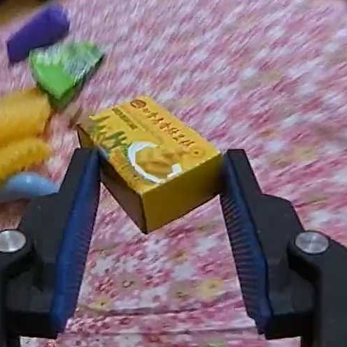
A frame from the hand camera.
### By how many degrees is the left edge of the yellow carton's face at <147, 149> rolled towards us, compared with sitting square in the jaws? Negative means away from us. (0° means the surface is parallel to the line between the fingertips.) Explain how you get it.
Normal (right, down, forward): [-0.08, -0.73, -0.68]
Line between the fingertips: [1.00, 0.00, 0.04]
Result: -6

